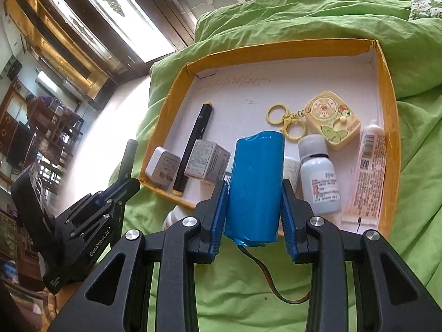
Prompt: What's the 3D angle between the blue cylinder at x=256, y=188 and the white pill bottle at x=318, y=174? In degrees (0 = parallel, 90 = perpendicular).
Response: 14 degrees

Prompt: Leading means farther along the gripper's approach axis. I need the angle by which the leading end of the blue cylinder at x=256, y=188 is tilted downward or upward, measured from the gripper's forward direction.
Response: 54 degrees up

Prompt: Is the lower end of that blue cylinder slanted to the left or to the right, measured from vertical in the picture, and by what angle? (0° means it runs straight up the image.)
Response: 5 degrees left

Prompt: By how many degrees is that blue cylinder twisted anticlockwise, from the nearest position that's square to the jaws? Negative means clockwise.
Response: -6

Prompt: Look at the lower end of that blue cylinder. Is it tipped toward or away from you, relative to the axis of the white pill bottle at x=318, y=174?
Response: away

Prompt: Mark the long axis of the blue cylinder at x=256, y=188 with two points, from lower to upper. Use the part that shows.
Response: x=250, y=246 and x=260, y=129

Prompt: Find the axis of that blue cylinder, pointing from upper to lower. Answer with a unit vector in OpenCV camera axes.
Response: [-0.13, 0.97, -0.20]

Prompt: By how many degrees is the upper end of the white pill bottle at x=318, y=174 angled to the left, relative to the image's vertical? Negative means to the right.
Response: 11

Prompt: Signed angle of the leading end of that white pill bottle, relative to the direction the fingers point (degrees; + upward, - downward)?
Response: 42

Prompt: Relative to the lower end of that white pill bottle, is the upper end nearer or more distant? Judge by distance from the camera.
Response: more distant

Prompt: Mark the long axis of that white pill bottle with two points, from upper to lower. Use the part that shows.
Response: x=309, y=134 and x=325, y=214

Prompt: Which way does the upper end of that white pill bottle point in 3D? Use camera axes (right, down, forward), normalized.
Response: [0.04, -0.91, 0.41]

